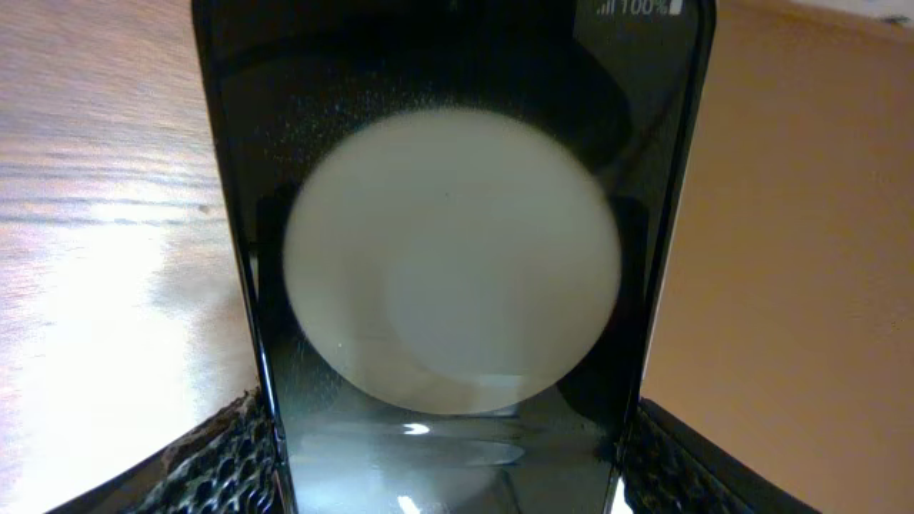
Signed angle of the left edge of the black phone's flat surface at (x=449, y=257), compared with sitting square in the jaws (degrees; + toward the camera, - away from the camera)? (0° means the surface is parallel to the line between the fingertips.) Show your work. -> Normal (right, down, forward): (-0.01, 0.35, -0.94)
Line between the fingertips: (1.00, 0.01, 0.00)
Result: 0
